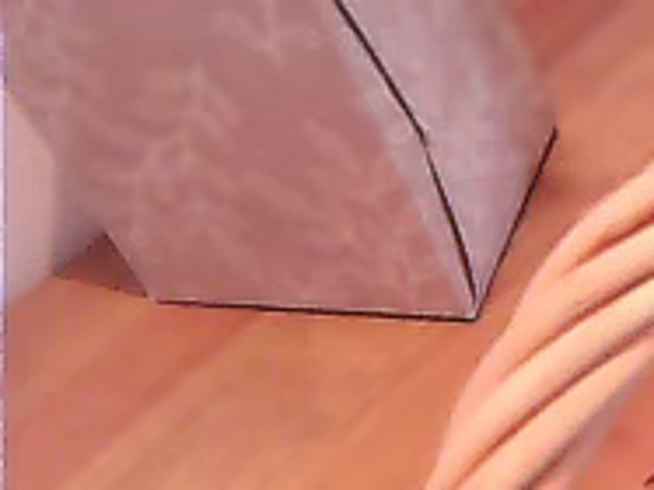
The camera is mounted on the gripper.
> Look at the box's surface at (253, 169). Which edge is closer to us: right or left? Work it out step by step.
Normal (right, down, forward): [-0.36, 0.69, -0.63]
Result: the right edge
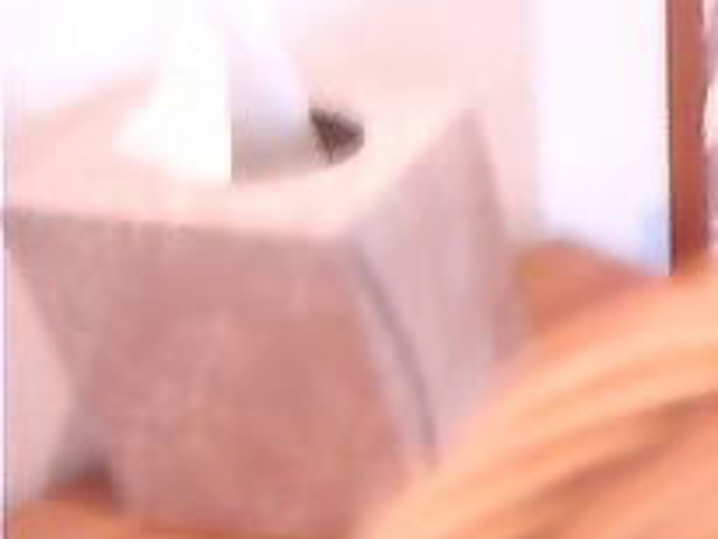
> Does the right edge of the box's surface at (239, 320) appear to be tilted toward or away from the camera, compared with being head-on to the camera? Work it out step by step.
Normal (right, down, forward): [-0.47, 0.51, -0.72]
Result: toward the camera
